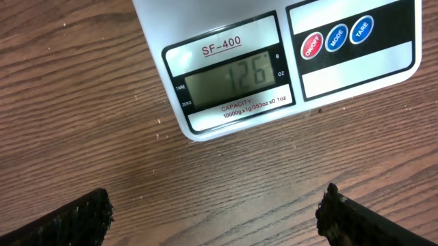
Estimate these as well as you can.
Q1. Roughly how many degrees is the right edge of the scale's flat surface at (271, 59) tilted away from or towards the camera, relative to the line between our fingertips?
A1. away from the camera by 1 deg

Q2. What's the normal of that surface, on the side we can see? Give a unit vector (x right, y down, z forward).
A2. x=0.02, y=0.32, z=-0.95

